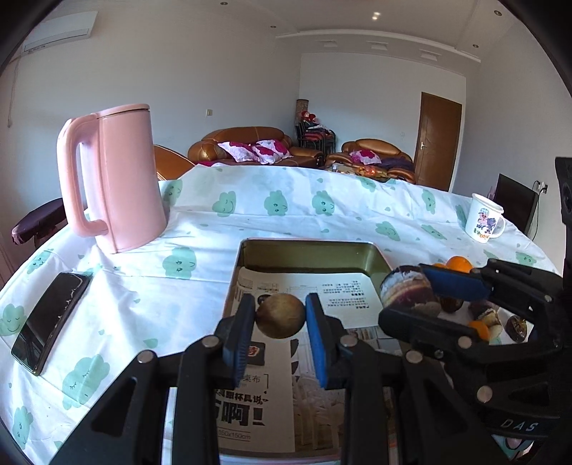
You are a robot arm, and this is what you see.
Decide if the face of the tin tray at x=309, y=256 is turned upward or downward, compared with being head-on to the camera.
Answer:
Down.
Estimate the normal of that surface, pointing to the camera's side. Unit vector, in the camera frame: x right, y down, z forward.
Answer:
(0.02, 0.50, -0.87)
